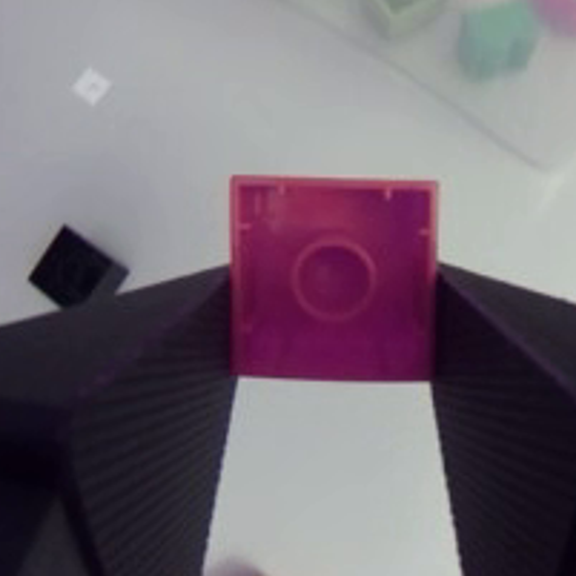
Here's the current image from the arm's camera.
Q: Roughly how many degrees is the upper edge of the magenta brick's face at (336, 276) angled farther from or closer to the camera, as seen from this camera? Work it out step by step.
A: Normal (right, down, forward): [-0.09, 0.16, -0.98]
Result: 8° closer to the camera.
